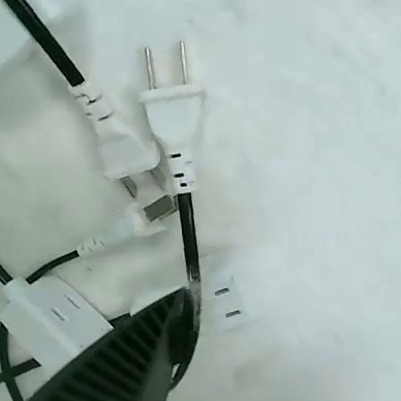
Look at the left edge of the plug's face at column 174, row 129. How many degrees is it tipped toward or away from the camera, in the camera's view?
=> 7 degrees away from the camera.
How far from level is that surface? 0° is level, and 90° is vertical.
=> 2 degrees.
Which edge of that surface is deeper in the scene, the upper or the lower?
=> The lower edge.
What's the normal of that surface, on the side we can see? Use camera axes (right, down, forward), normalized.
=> [-0.07, 0.34, -0.94]
